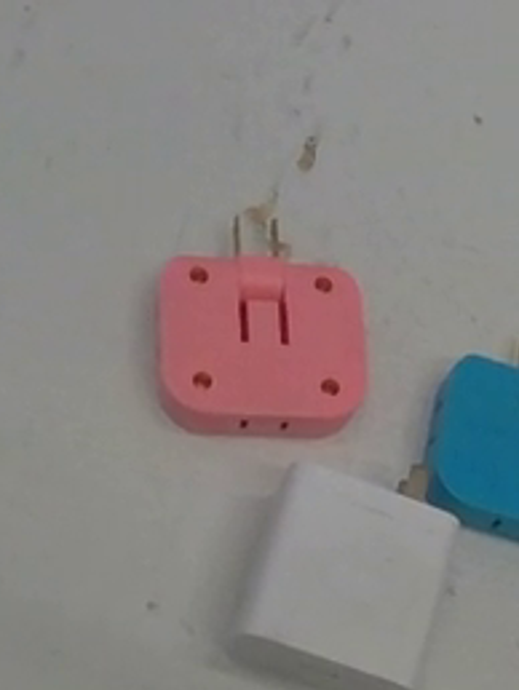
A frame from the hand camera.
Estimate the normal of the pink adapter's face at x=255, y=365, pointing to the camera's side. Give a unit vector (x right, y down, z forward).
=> (0.15, -0.47, -0.87)
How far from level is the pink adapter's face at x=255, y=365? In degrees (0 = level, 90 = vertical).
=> 1°.
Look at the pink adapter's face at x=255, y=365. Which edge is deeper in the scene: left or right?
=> Right.
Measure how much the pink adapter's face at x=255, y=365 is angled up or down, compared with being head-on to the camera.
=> Up by 28°.
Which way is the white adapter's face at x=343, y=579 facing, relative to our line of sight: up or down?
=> Up.
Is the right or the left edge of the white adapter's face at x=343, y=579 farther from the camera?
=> Right.
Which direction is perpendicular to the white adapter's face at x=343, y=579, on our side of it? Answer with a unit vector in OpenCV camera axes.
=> (0.16, -0.48, -0.86)
